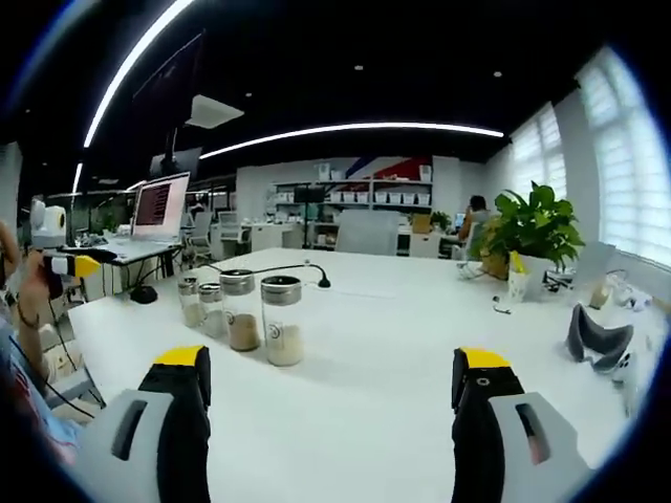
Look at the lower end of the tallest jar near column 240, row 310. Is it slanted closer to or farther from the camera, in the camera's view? farther from the camera
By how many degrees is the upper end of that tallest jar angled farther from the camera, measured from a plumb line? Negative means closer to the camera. -1
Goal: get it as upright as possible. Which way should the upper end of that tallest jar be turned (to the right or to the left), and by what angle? turn it to the left by 2°
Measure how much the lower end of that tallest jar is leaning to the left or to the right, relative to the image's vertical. to the right by 6°
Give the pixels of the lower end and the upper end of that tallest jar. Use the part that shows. column 245, row 351 and column 237, row 269
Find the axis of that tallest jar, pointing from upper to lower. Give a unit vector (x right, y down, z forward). [-0.06, 0.99, 0.16]
